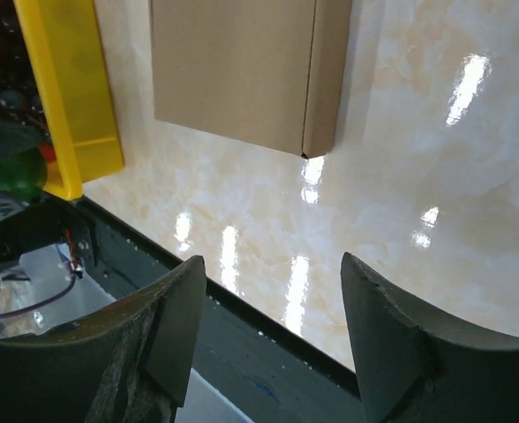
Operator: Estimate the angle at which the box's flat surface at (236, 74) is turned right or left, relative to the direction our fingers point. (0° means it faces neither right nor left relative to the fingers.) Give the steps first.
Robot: Normal (right, down, forward): (-0.64, 0.29, -0.72)
Fingers: (0.04, -0.76, 0.65)
Result: left by 40°
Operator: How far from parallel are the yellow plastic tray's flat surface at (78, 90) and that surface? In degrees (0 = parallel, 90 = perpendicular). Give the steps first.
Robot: Normal (right, down, forward): (0.87, 0.12, -0.47)
Other normal: (-0.64, 0.29, -0.72)
Result: 79°
